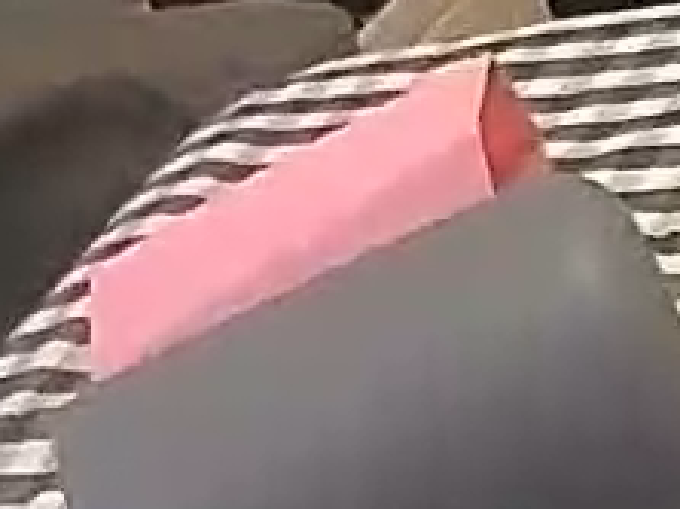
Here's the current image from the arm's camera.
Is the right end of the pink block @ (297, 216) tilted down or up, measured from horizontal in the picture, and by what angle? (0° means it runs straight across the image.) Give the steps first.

Ends: right (528, 107); left (74, 336)
Result: 27° up

